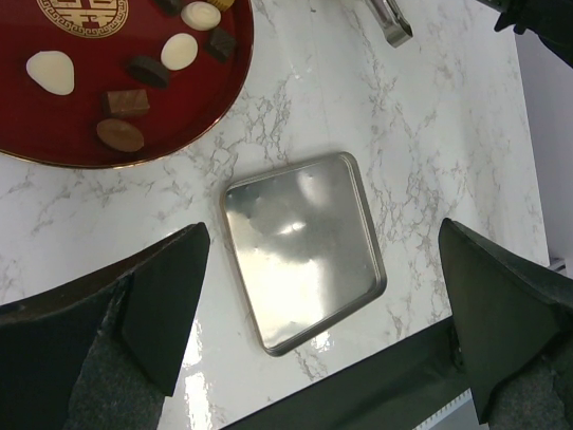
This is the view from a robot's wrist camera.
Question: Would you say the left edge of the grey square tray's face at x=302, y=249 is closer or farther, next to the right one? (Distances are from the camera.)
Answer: closer

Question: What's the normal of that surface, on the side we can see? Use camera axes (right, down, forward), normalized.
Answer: [0.53, -0.03, -0.85]

